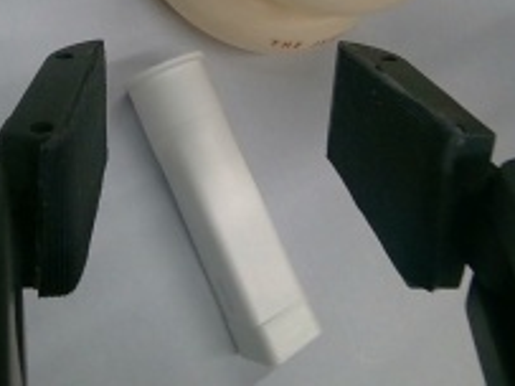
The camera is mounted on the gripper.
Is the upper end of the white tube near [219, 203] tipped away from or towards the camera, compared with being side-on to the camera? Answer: towards
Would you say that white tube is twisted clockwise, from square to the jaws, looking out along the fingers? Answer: no
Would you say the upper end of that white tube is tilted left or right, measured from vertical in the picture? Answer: left
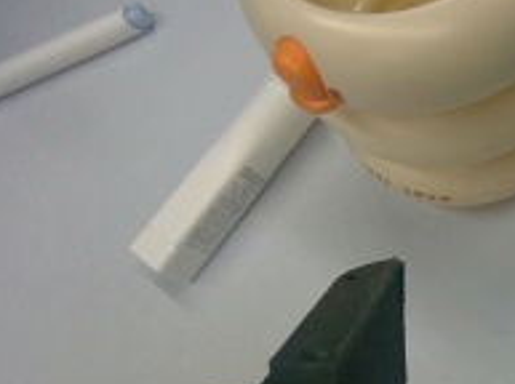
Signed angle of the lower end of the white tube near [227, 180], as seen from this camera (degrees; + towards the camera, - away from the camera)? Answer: -3
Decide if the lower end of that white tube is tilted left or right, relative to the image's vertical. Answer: left
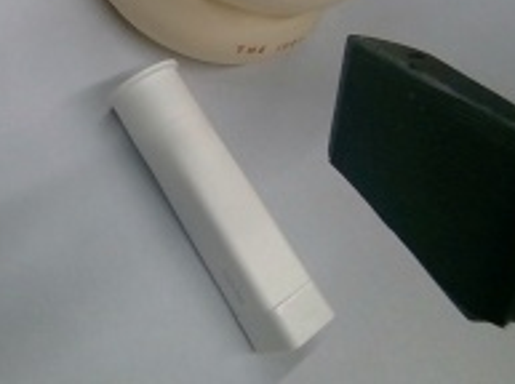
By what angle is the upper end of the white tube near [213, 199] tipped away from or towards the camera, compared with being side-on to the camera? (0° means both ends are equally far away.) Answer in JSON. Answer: {"direction": "towards", "degrees": 3}
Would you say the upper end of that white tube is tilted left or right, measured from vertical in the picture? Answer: left
